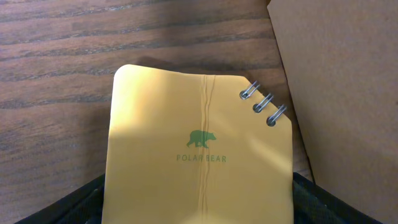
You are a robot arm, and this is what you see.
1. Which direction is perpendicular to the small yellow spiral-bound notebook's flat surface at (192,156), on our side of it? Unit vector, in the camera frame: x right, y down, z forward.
(0.07, -0.19, -0.98)
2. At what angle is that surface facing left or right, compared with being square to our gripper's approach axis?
Right by 5 degrees.
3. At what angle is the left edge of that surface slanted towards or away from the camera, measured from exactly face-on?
Towards by 2 degrees.
